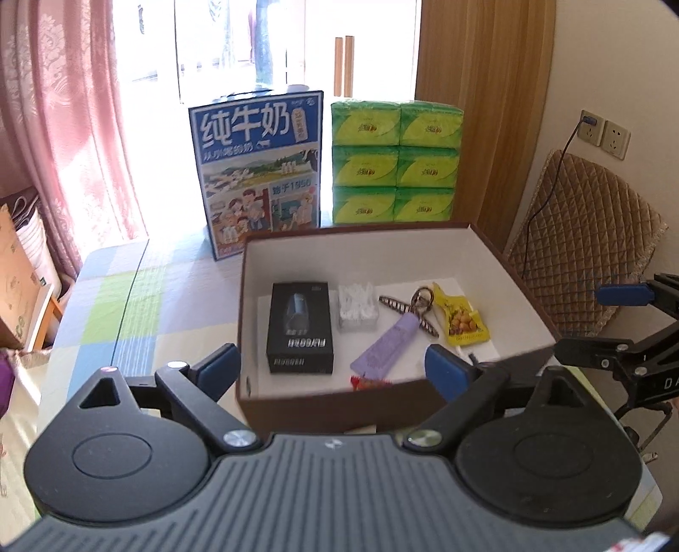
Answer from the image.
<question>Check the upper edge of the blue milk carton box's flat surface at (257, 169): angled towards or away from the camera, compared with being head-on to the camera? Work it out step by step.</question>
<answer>Normal (right, down, forward): (0.53, 0.57, -0.63)
Result: towards the camera</answer>
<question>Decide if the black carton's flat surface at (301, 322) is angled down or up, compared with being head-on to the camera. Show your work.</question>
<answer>Normal (right, down, forward): (0.05, -0.75, -0.66)
Result: up</answer>
